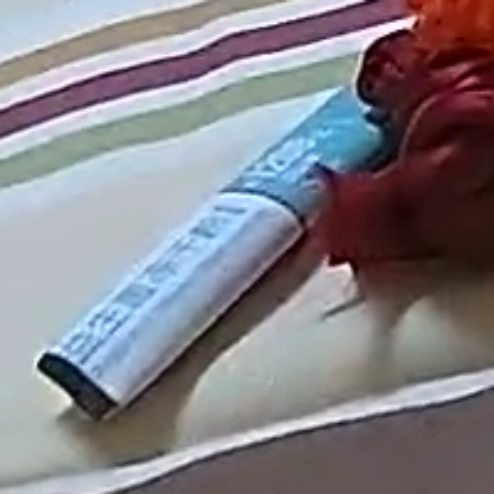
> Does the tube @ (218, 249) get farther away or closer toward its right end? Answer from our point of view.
farther away
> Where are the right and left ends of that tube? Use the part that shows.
(373, 99) and (67, 402)
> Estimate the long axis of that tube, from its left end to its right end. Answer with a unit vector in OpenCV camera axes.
[0.56, -0.56, 0.61]
